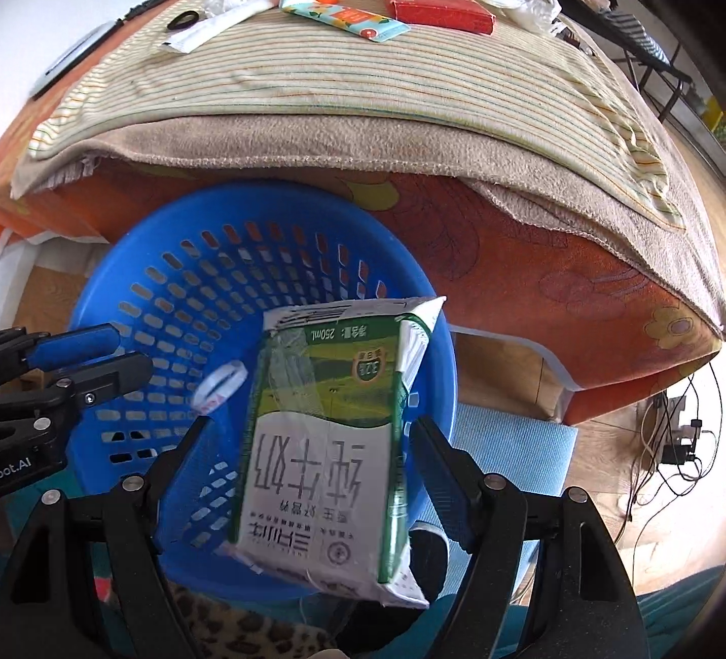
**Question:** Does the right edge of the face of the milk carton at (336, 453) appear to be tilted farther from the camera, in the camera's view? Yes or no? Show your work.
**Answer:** Normal (right, down, forward): x=-0.18, y=-0.50, z=-0.85
Result: No.

